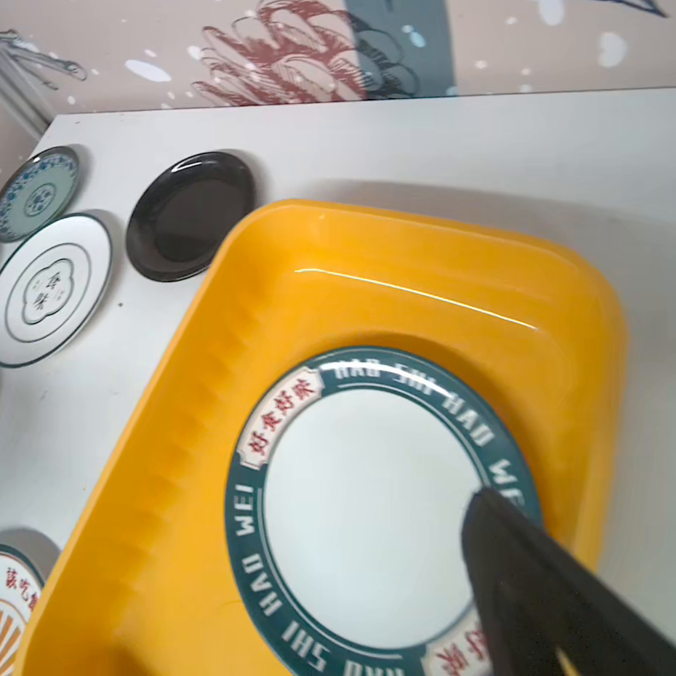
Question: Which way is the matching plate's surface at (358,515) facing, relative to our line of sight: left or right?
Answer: left

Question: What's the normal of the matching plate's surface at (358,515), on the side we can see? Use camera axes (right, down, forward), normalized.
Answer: (-0.18, -0.35, -0.92)

